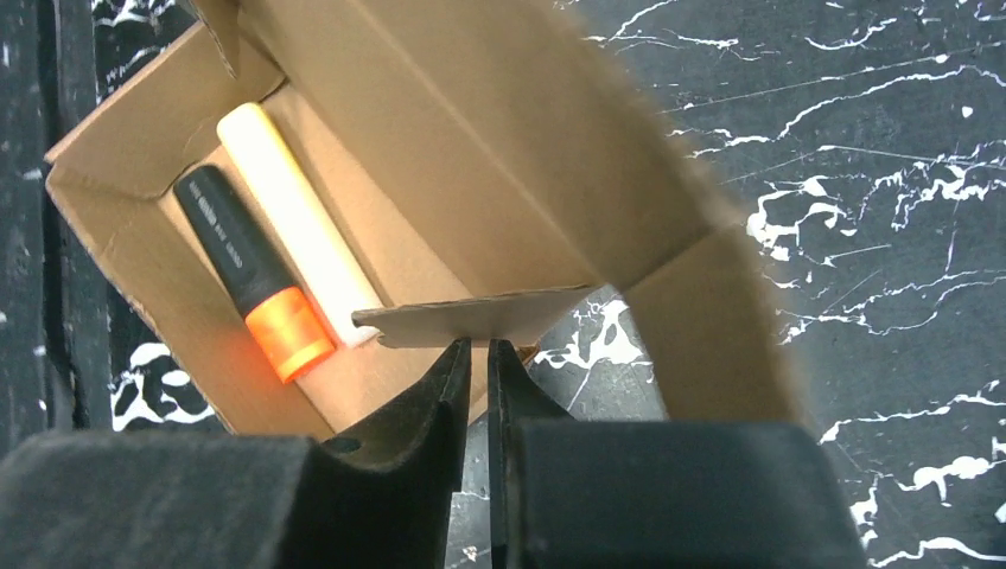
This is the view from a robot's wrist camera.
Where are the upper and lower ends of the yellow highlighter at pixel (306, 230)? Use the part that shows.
(230, 109) and (372, 336)

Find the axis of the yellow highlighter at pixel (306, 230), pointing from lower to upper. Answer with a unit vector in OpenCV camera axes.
[-0.54, -0.84, 0.06]

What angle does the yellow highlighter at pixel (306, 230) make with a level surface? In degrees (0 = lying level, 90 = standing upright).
8 deg

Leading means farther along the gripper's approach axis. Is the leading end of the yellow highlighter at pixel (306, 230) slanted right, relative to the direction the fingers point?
no

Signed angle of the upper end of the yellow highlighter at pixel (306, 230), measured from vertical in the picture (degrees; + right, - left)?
-32

